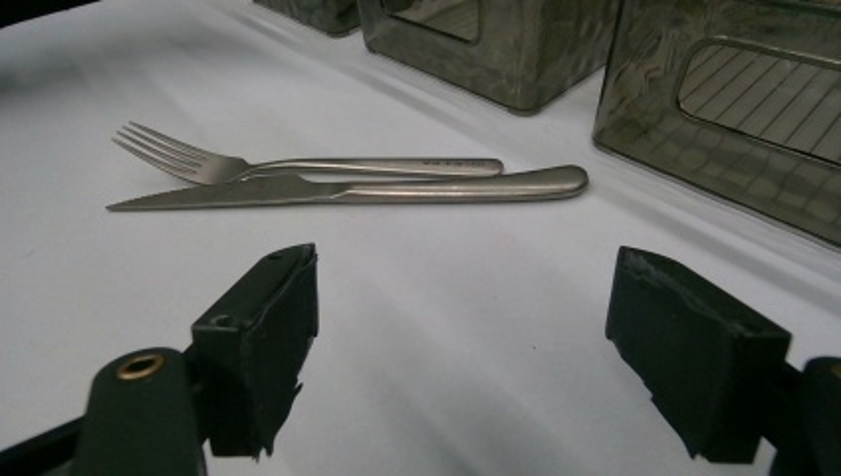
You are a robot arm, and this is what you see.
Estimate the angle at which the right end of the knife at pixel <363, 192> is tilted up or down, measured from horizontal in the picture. up by 1 degree
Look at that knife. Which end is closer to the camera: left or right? the right end
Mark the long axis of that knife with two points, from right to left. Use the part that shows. <588, 187> and <106, 198>
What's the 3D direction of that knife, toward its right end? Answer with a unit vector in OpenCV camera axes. (0.99, -0.01, -0.13)
